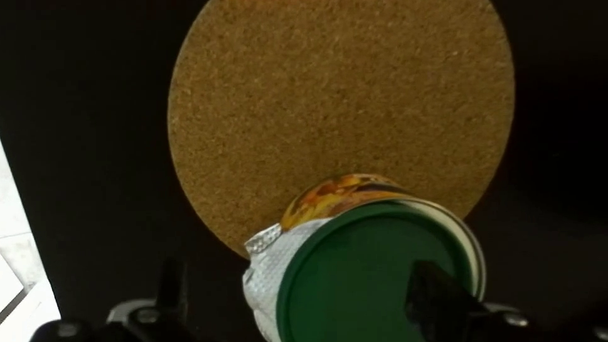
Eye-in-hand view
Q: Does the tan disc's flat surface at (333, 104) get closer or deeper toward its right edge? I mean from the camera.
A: Deeper.
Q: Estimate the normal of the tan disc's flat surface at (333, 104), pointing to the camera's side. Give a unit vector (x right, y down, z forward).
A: [0.18, 0.18, -0.97]
